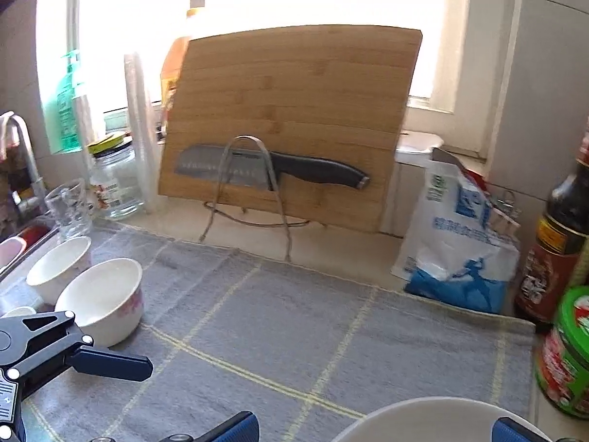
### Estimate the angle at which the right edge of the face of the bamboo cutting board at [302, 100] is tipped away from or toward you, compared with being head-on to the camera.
28° toward

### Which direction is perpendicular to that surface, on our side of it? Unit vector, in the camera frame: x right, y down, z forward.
x=-0.47, y=0.03, z=-0.88

